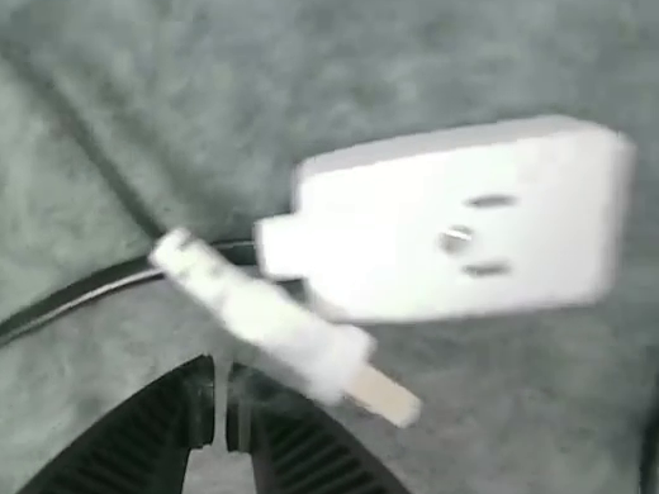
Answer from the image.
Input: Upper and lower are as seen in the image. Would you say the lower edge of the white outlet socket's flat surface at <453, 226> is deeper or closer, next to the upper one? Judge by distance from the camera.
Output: deeper
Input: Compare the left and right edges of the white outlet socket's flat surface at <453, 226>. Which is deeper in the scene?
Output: the right edge
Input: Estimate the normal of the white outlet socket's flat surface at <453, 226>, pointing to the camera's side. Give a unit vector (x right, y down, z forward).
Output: (0.12, 0.27, -0.95)
